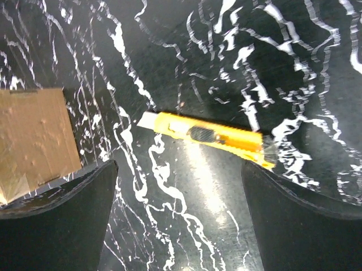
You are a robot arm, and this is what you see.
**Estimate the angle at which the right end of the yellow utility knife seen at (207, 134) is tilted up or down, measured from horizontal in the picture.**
down by 15°

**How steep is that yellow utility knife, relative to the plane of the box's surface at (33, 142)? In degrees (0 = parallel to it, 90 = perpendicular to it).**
70°

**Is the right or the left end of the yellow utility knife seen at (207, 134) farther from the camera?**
left

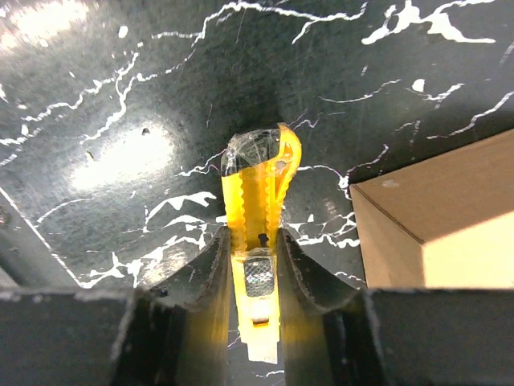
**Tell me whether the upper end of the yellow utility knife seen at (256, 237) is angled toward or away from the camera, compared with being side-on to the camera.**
toward

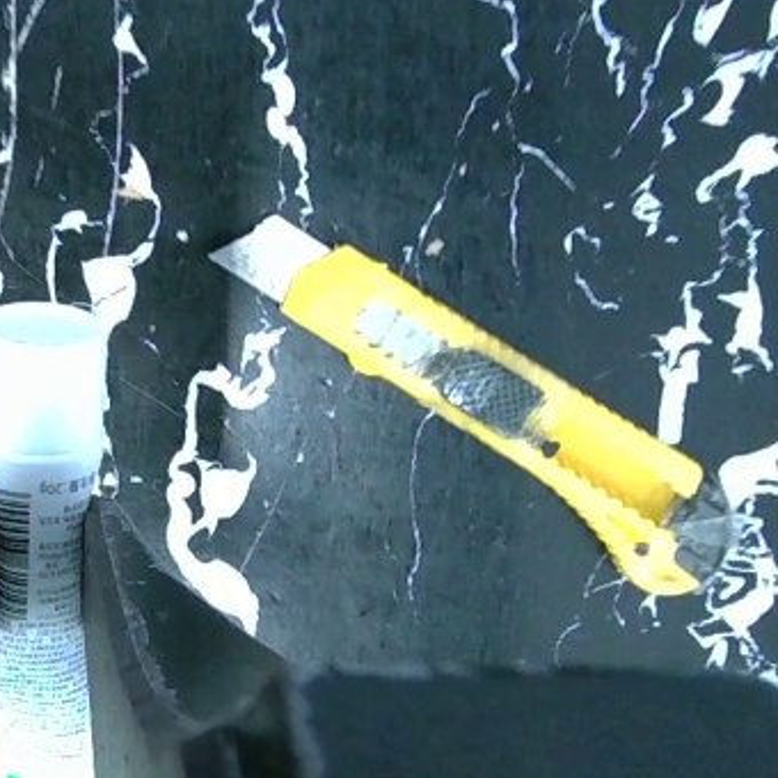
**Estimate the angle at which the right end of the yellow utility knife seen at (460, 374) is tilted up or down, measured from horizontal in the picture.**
down by 33°

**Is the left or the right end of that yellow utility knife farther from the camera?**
right

